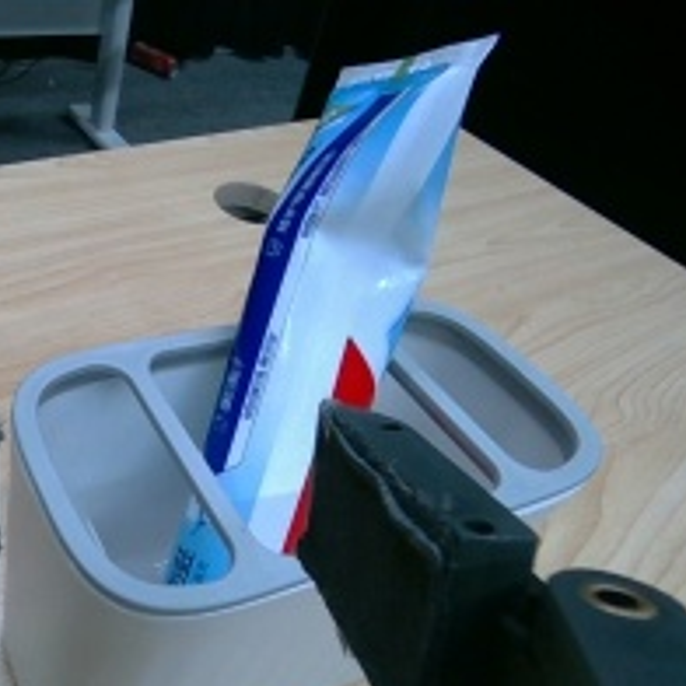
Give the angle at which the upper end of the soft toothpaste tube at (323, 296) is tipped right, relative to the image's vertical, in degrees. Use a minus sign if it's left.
22
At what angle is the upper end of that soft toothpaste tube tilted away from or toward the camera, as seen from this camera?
Away by 3 degrees.
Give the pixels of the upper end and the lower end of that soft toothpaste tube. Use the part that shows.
(435, 22) and (227, 529)
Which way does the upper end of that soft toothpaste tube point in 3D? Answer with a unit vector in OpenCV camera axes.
(0.36, -0.93, 0.00)
